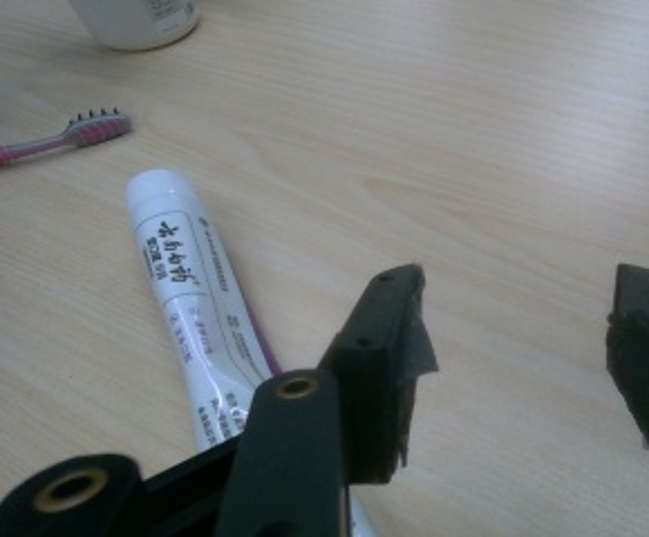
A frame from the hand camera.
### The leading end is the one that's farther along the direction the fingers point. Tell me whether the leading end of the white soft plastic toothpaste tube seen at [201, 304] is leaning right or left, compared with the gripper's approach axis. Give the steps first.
Ends: upper [153, 170]; lower [247, 431]
Axis, lower to upper (right, down, forward): x=-0.37, y=-0.72, z=0.59
Fingers: x=0.27, y=-0.31, z=0.91
Result: Left

